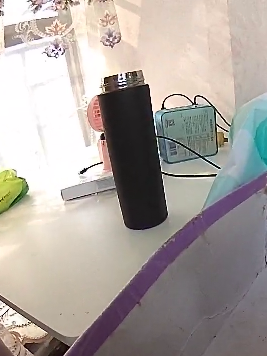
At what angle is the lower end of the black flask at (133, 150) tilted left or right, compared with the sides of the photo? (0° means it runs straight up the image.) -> 11° right
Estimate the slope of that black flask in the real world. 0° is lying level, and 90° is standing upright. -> 87°
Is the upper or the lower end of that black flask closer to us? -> upper
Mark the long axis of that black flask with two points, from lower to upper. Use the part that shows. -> (149, 228) and (119, 73)
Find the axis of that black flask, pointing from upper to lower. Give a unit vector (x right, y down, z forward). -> [0.21, 0.93, 0.30]
